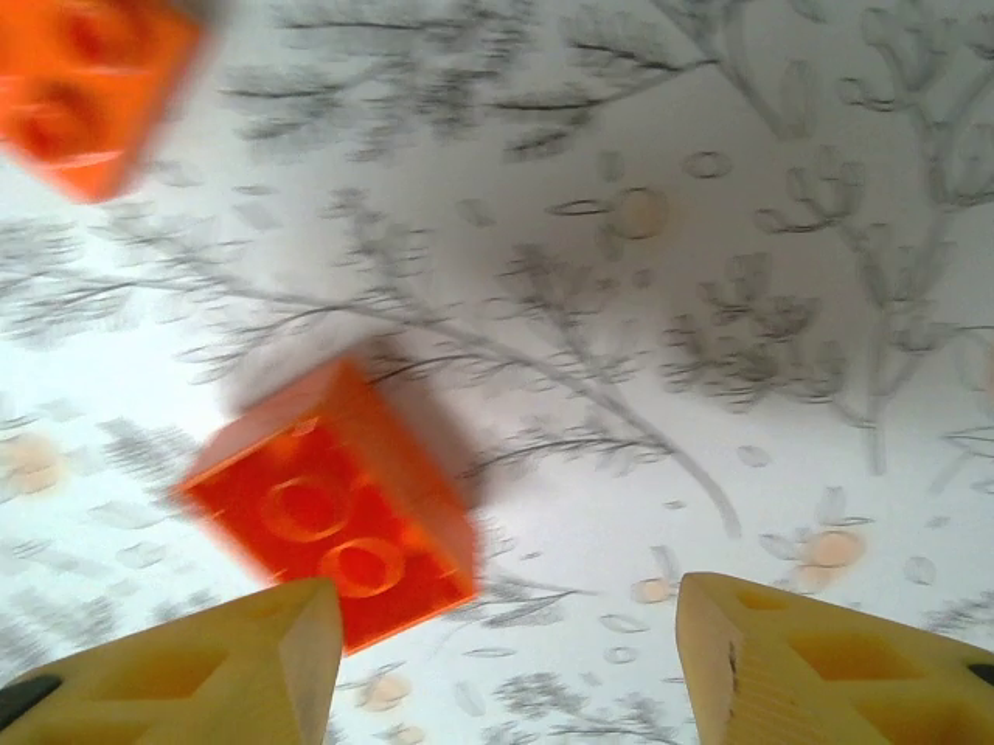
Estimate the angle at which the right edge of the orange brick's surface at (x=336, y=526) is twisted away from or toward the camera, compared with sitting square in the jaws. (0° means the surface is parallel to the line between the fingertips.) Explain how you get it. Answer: Normal (right, down, forward): x=0.05, y=0.39, z=-0.92
Line between the fingertips: x=1.00, y=-0.02, z=-0.01
Result: Away by 3 deg.
